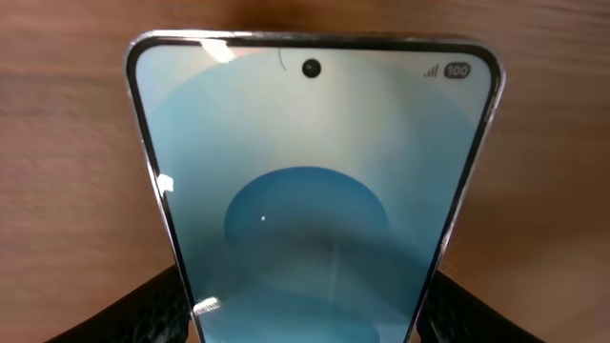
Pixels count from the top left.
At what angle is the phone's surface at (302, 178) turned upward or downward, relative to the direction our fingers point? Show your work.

Normal (right, down, forward): [-0.01, 0.47, -0.88]
Fingers: [0.01, -0.44, 0.90]
Result: down by 2 degrees

